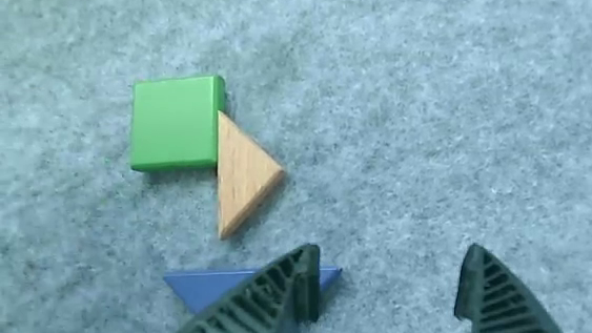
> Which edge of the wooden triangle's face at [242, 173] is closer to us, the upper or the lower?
The lower edge.
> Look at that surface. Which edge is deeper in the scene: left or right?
The left edge.
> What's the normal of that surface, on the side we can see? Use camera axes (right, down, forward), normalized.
x=-0.27, y=-0.16, z=-0.95
